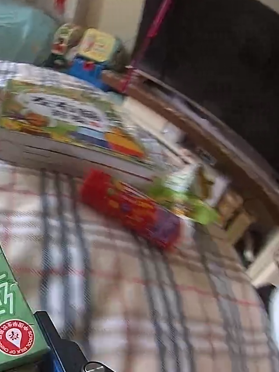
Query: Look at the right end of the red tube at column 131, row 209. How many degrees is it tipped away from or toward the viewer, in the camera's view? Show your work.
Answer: Ends: right column 177, row 239; left column 83, row 181
Axis, left to right (right, down, forward): (0.88, 0.47, 0.04)
Result: 3° away
